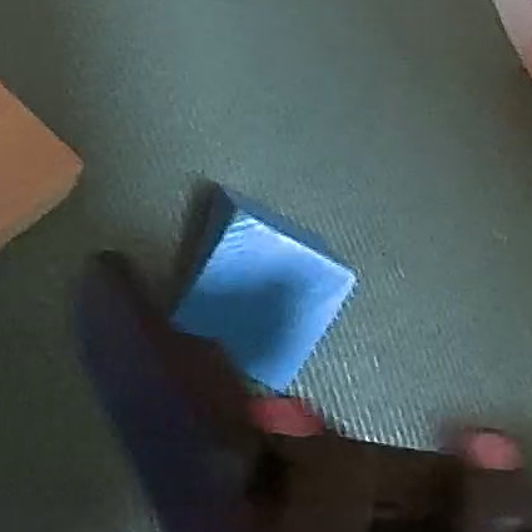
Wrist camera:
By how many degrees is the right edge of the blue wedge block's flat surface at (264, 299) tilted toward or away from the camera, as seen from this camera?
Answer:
Away by 14°.
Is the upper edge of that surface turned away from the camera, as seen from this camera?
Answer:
No.
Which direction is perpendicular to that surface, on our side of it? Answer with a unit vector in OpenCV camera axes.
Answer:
(0.24, 0.19, -0.95)
